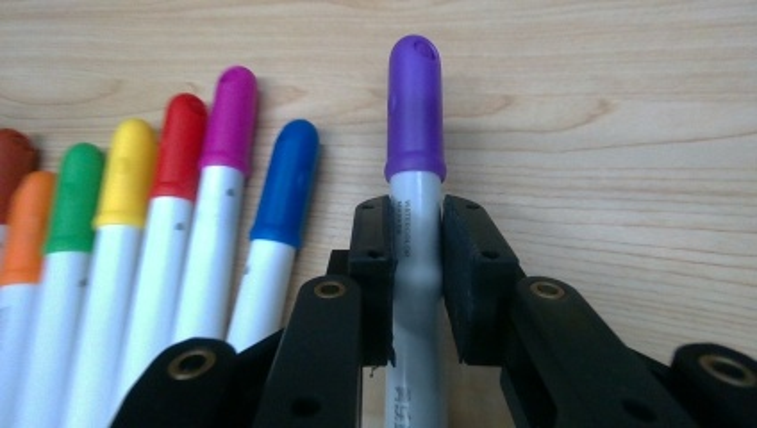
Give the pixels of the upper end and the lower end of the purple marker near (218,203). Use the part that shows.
(242,67) and (195,342)
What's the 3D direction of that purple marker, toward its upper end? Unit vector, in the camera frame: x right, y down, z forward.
(0.03, -0.95, 0.32)
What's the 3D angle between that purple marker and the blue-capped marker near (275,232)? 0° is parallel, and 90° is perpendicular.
8°
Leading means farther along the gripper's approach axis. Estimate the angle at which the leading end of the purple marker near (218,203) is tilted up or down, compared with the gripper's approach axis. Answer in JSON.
{"direction": "up", "degrees": 53}
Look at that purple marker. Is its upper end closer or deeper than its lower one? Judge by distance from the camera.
deeper
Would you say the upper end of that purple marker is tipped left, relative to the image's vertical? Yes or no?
no
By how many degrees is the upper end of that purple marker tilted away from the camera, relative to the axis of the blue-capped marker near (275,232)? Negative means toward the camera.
5
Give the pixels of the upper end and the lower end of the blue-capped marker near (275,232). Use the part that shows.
(302,119) and (247,351)
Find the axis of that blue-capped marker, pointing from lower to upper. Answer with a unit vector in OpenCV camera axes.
(0.16, -0.95, 0.28)
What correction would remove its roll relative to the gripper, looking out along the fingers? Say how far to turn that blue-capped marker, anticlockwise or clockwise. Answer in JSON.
{"turn": "anticlockwise", "degrees": 11}
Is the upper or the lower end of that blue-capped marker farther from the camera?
upper
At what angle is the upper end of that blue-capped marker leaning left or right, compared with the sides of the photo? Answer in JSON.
{"direction": "right", "degrees": 13}
